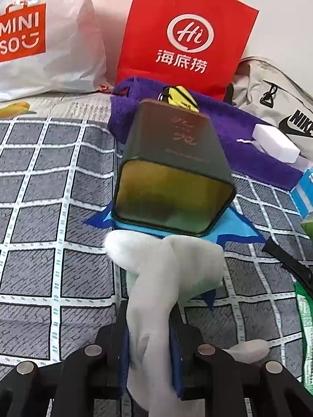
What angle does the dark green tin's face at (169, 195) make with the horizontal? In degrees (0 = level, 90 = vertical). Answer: 88 degrees
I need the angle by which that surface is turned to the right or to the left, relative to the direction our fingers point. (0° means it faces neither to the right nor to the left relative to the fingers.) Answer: left by 6 degrees
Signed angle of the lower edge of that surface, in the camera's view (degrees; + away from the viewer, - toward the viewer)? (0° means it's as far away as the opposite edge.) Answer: 43
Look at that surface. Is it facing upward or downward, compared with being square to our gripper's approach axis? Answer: down
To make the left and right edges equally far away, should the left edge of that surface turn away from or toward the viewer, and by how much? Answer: turn it toward the viewer by 1 degree
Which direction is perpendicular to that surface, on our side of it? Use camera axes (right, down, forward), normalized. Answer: (-0.05, 0.73, -0.68)
